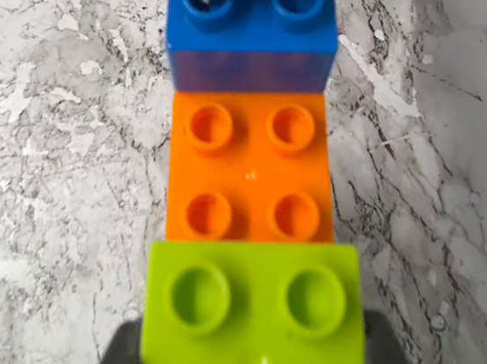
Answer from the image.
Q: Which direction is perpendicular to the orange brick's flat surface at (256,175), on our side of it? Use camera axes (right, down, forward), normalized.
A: x=-0.04, y=-0.31, z=-0.95
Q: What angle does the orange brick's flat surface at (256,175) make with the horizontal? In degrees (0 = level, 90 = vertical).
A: 4°
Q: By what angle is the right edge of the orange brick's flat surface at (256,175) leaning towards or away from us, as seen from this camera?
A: 2° towards us
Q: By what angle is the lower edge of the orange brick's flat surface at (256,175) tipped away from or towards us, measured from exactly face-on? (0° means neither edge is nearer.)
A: 18° towards us
